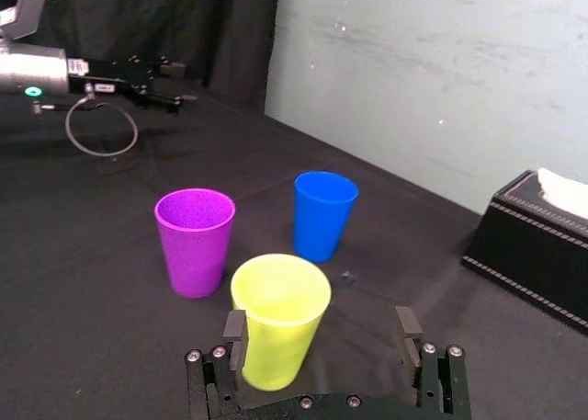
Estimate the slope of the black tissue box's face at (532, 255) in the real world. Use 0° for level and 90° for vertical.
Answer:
89 deg
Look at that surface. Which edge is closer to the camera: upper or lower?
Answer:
the upper edge
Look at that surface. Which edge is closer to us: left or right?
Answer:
the right edge
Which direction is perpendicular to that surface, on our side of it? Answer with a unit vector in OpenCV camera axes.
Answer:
(-0.72, 0.29, -0.63)
